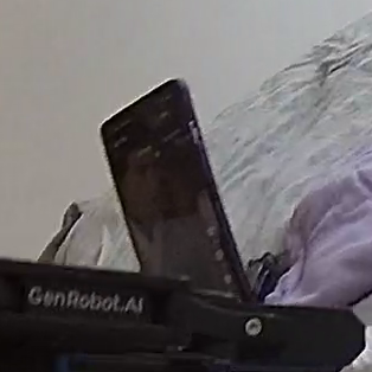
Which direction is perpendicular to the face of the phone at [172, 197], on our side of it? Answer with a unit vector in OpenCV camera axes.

(-0.57, 0.10, -0.81)

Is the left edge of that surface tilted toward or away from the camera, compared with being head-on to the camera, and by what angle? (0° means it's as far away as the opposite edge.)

away from the camera by 36 deg

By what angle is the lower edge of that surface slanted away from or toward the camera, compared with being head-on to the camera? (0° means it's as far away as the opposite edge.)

away from the camera by 8 deg

